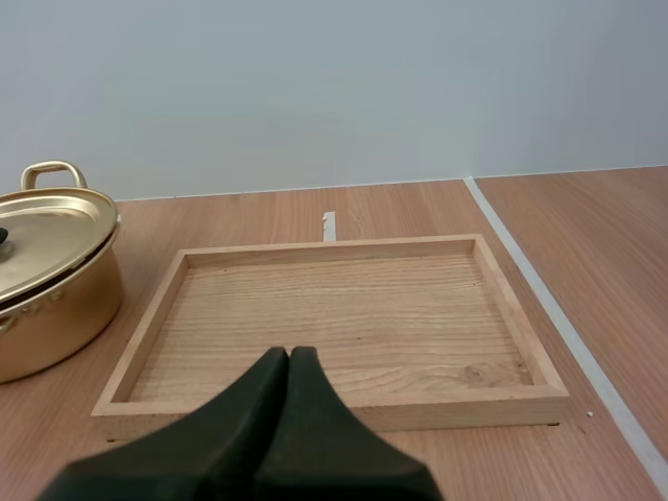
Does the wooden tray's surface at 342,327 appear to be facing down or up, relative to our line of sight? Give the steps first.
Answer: Normal (right, down, forward): (-0.06, -0.81, -0.58)
Result: Up
